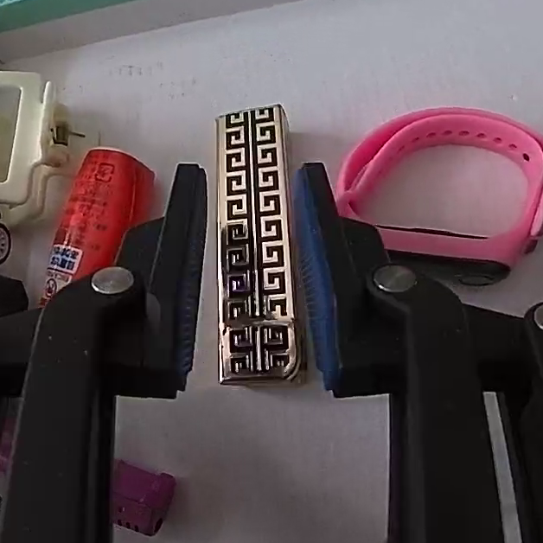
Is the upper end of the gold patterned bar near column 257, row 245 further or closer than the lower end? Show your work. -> Ends: upper column 248, row 105; lower column 266, row 384
Axis, lower to upper (right, down, forward): x=-0.07, y=-0.97, z=0.24
Result: further
